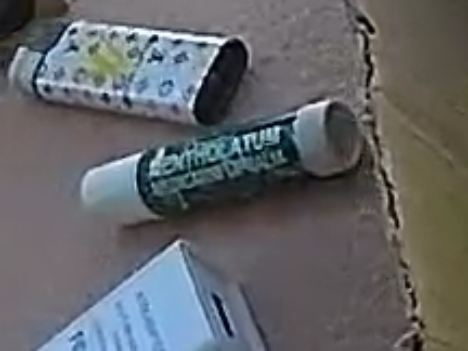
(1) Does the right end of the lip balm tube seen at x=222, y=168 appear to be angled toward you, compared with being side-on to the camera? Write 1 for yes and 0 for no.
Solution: 1
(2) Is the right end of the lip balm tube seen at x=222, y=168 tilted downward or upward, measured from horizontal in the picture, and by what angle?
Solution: 16° upward
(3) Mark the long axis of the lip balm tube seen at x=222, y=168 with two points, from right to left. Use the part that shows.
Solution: x=361, y=129 and x=83, y=208
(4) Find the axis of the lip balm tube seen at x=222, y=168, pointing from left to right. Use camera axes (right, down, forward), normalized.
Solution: [0.79, -0.22, -0.57]
